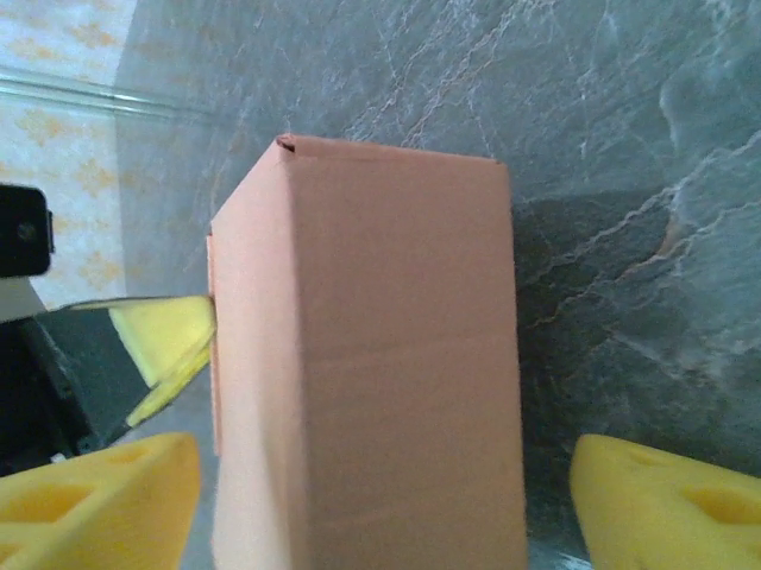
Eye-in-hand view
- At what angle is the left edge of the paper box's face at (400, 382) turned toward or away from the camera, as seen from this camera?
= 22° toward the camera
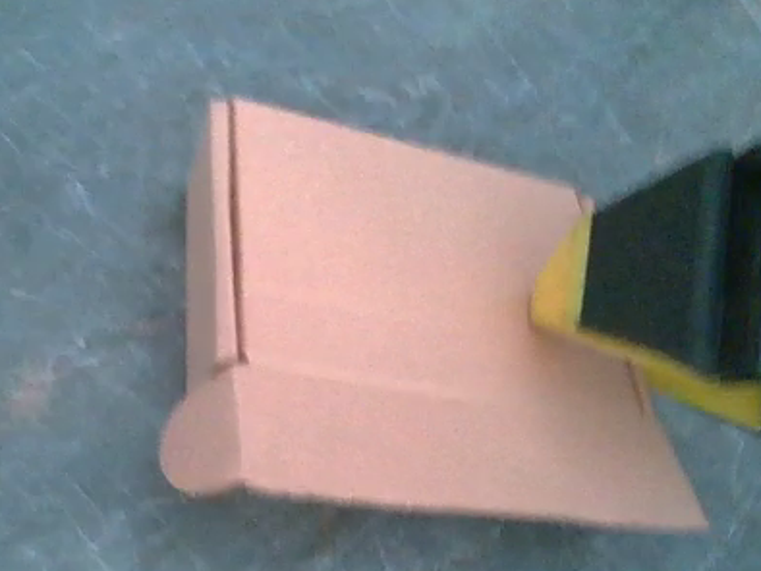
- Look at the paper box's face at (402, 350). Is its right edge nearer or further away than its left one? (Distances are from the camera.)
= Further away
